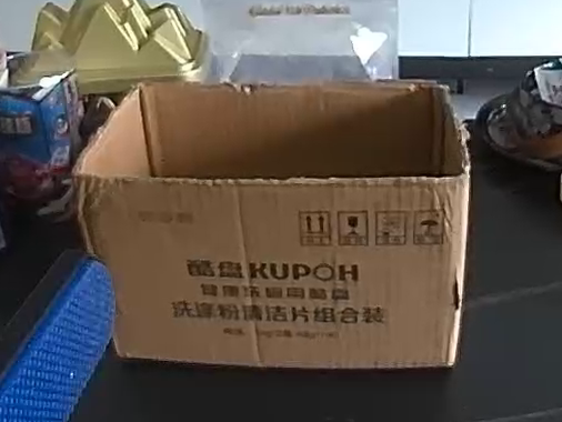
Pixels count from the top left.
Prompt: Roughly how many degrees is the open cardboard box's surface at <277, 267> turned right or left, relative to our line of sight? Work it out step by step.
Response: Normal (right, down, forward): (-0.12, 0.56, -0.82)
Result: 9 degrees left

